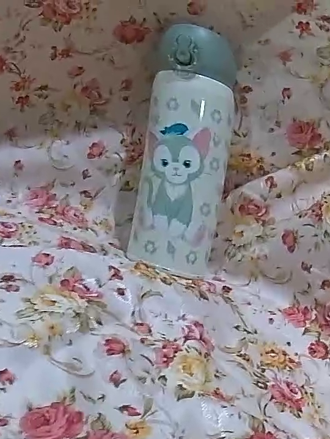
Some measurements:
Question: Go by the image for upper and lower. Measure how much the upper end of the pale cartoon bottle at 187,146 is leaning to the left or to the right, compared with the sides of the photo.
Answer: right by 9 degrees

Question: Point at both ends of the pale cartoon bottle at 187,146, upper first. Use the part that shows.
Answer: 201,26 and 161,267

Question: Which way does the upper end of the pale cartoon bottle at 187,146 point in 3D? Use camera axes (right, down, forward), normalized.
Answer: (0.26, -0.96, -0.05)

